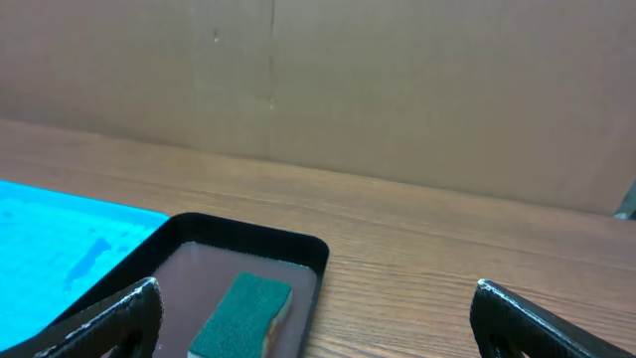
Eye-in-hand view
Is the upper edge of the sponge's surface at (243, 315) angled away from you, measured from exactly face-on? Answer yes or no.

yes

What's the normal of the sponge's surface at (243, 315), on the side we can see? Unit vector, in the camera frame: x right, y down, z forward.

[0.11, -0.90, -0.42]

